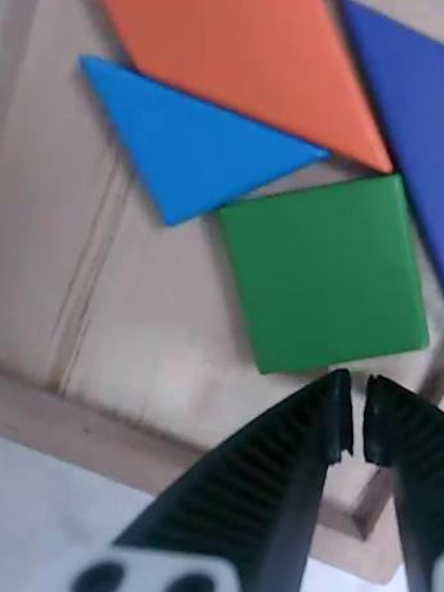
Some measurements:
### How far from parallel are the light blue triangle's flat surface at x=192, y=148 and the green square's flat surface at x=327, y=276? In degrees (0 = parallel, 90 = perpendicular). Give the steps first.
Normal (right, down, forward): [-0.31, 0.31, -0.90]
Other normal: [-0.30, 0.28, -0.91]
Result: 2 deg

